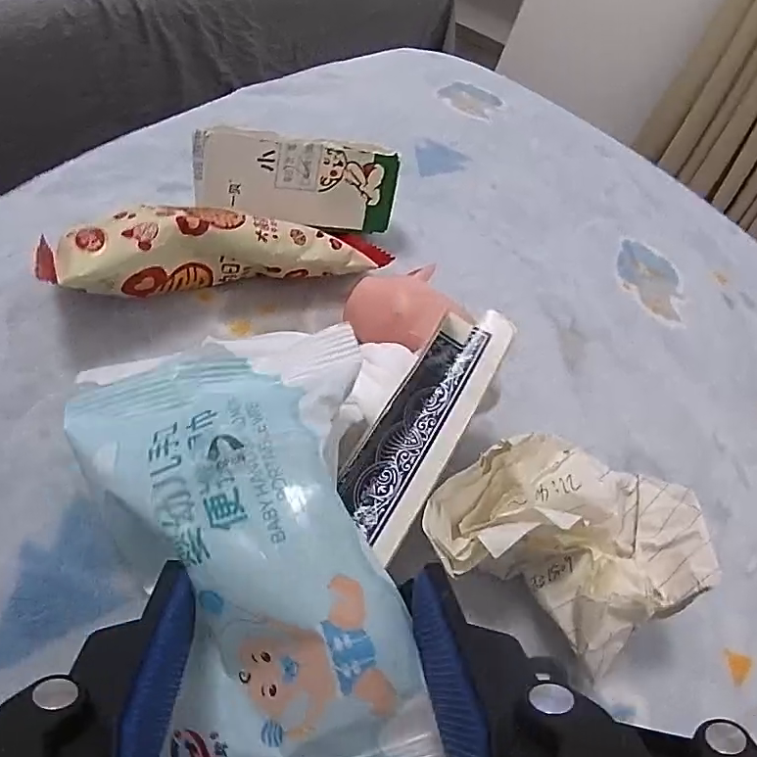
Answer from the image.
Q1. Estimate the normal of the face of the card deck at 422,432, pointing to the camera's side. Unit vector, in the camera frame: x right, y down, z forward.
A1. (0.00, -0.33, -0.94)

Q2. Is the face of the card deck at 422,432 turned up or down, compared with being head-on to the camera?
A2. Up

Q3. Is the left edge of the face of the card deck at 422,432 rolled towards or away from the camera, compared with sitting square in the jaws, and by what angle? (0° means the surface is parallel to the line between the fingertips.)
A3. 7° away

